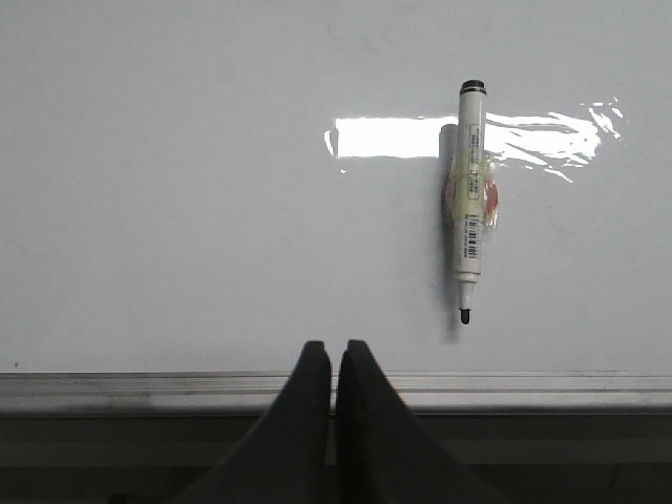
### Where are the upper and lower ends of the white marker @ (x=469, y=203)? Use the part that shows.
(x=473, y=80) and (x=465, y=323)

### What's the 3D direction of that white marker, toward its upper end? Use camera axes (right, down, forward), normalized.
[0.09, -0.98, 0.19]

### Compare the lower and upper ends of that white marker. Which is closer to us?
Lower.

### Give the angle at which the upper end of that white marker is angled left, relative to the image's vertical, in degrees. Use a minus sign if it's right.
-2

